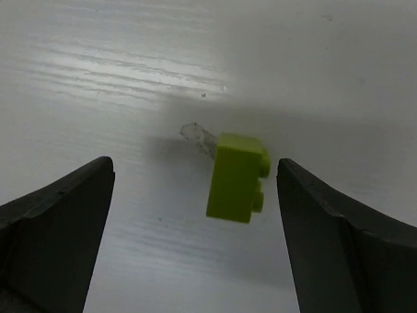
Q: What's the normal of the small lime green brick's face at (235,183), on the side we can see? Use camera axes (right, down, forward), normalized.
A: x=-0.08, y=0.22, z=-0.97
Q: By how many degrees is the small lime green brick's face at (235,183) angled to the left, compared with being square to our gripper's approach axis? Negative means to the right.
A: 5
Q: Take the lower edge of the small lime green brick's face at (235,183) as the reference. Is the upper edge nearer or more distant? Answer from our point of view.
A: Nearer
